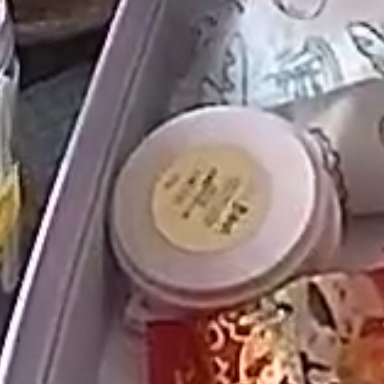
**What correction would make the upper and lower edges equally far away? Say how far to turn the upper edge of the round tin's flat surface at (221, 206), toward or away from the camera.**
Turn it 29° toward the camera.

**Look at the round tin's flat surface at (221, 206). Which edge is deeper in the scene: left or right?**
Left.

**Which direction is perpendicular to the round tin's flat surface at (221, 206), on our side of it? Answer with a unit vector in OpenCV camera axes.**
x=-0.21, y=-0.48, z=-0.85

